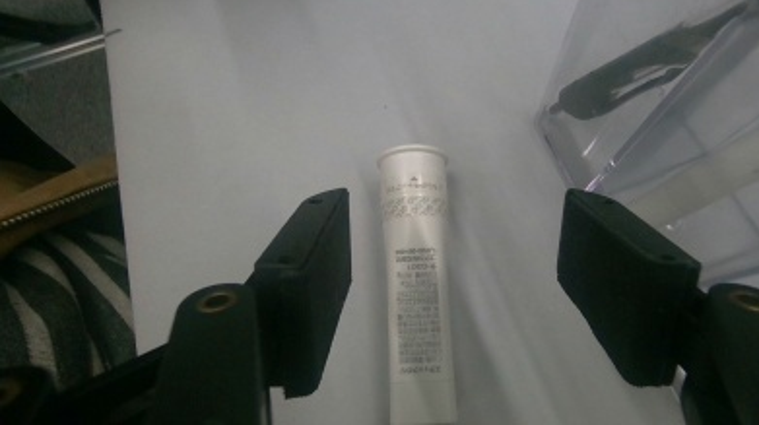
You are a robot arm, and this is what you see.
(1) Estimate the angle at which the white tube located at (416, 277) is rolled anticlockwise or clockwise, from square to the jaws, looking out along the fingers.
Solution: anticlockwise by 4 deg
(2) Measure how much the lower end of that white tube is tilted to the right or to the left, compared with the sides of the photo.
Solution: right by 3 deg
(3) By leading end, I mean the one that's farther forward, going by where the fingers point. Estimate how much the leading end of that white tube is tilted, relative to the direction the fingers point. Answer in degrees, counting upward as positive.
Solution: 54
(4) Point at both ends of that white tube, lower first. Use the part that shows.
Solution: (425, 424) and (408, 146)
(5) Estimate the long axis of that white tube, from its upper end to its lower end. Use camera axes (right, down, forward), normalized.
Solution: [0.03, 0.96, -0.27]
